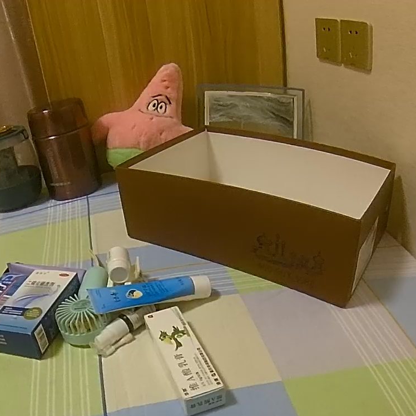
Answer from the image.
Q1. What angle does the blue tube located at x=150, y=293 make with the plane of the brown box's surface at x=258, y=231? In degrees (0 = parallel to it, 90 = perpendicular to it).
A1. 51°

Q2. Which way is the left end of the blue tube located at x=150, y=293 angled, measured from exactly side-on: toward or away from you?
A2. toward

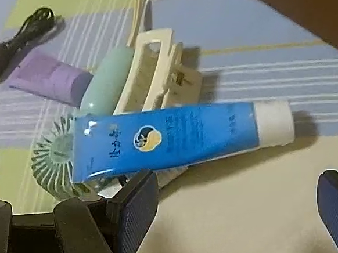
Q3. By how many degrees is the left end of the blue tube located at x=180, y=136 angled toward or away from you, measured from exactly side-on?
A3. away by 14°

